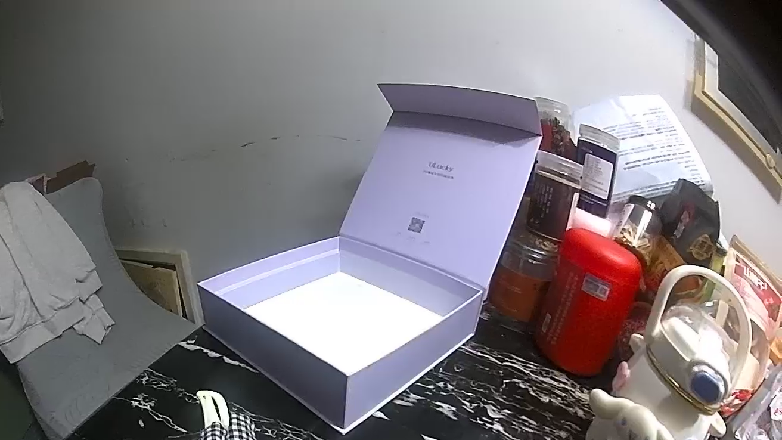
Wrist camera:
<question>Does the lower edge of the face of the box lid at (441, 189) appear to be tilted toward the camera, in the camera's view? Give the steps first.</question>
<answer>Normal (right, down, forward): x=-0.46, y=-0.38, z=-0.80
Result: yes</answer>
